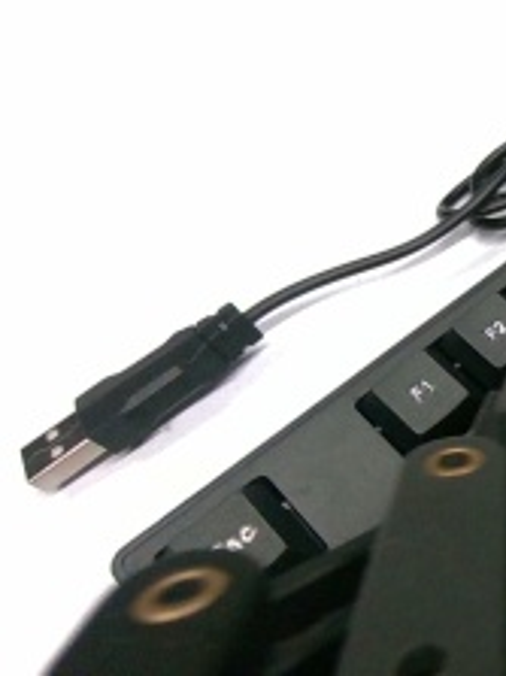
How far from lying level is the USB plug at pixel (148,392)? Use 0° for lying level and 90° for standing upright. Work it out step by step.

Ends: right (247,320); left (27,479)
Axis, left to right (right, down, forward): x=0.76, y=-0.65, z=-0.01
Up: x=-0.35, y=-0.56, z=-0.76
Result: 6 degrees.

